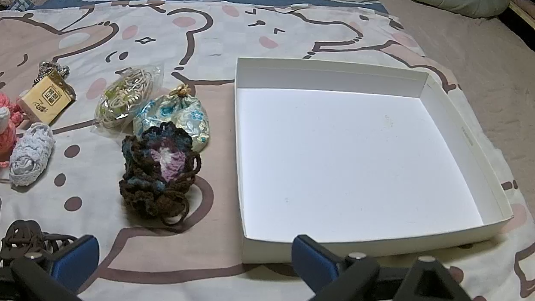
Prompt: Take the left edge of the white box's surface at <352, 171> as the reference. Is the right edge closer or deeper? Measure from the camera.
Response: Deeper

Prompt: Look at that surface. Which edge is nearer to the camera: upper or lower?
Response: Lower

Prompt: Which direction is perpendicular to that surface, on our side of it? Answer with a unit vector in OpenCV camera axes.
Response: [0.11, -0.67, -0.73]

